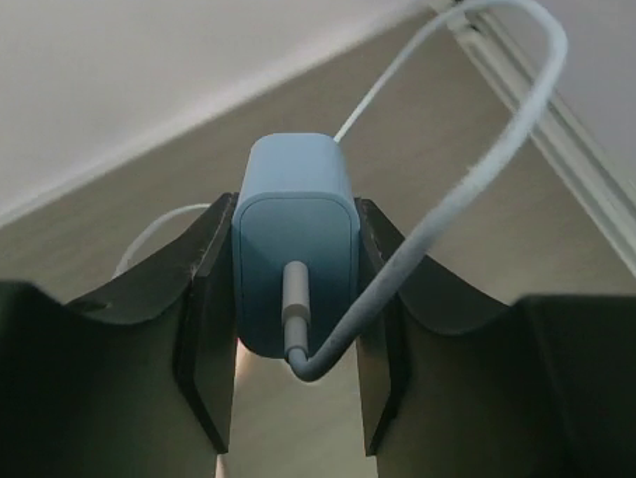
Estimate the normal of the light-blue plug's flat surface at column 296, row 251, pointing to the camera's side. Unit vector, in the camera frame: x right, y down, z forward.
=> x=0.01, y=0.37, z=-0.93
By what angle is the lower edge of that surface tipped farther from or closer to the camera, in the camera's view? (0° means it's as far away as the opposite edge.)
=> Farther from the camera by 23 deg.
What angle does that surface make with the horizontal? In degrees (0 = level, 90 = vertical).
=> 38 deg.
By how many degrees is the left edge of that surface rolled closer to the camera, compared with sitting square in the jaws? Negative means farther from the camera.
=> -1
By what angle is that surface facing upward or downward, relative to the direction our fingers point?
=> Upward by 38 deg.
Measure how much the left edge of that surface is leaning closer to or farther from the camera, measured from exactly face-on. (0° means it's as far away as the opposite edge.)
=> Farther from the camera by 2 deg.
